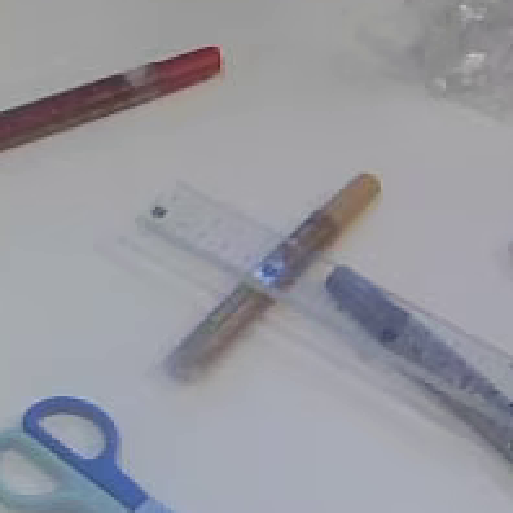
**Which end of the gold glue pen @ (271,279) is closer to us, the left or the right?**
The left end.

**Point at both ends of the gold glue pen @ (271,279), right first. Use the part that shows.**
(374,177) and (173,375)

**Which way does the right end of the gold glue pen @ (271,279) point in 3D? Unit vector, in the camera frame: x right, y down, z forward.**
[0.56, -0.55, 0.63]

